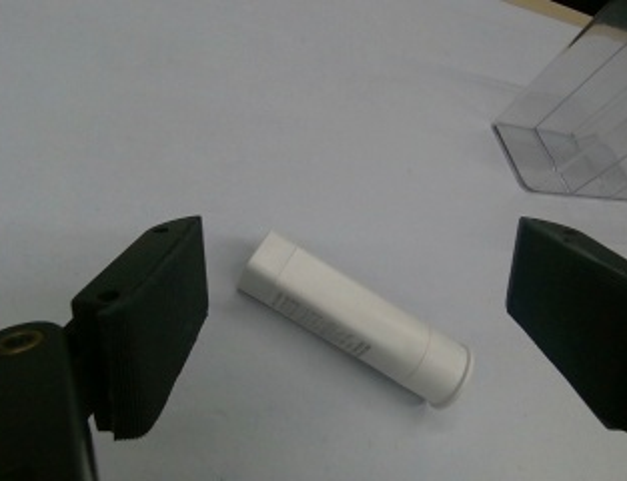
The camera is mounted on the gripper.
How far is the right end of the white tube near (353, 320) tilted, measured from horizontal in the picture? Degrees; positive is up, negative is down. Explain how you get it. Ends: right (465, 385); left (249, 258)
Result: -31
